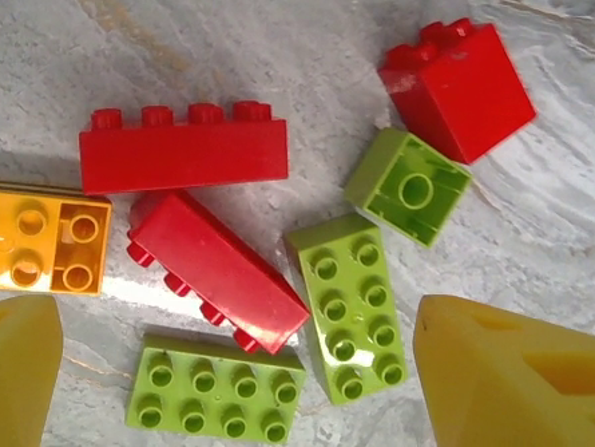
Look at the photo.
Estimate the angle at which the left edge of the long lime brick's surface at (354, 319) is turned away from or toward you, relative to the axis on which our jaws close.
12 deg toward
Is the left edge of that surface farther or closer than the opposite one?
closer
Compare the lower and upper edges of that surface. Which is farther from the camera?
lower
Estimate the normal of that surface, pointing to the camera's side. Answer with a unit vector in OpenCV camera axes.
x=0.31, y=0.27, z=-0.91
